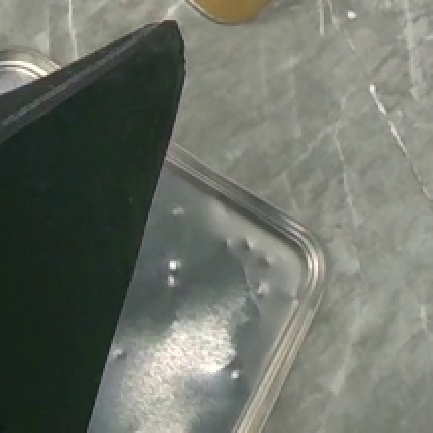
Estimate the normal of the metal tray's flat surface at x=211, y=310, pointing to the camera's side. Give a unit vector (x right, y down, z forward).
x=0.21, y=-0.21, z=-0.95
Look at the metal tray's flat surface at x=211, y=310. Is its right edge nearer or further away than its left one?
further away
